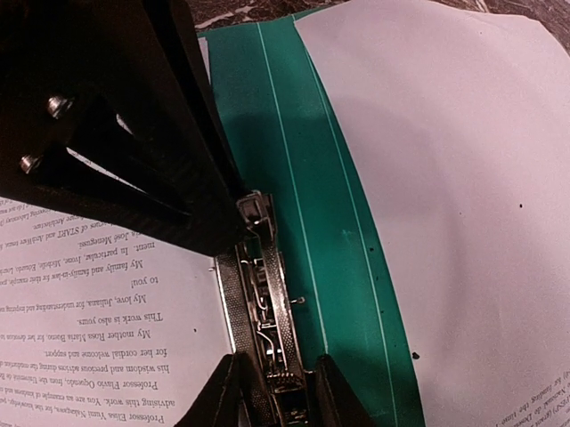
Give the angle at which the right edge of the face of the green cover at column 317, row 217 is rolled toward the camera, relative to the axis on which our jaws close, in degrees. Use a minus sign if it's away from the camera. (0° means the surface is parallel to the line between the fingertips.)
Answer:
2
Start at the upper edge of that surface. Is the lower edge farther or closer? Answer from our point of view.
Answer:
Closer.
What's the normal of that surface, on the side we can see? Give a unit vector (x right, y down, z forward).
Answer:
x=-0.02, y=-0.31, z=-0.95
